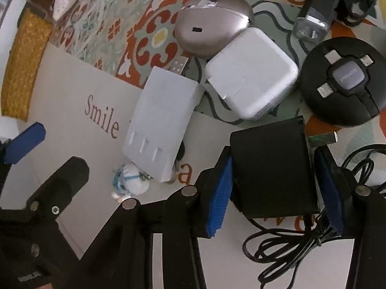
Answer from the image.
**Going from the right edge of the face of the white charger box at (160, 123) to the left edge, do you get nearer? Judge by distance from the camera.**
No

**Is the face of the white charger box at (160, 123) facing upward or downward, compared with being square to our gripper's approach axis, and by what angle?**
28° up

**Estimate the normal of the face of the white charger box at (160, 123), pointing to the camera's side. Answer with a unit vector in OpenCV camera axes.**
(-0.50, -0.02, -0.86)

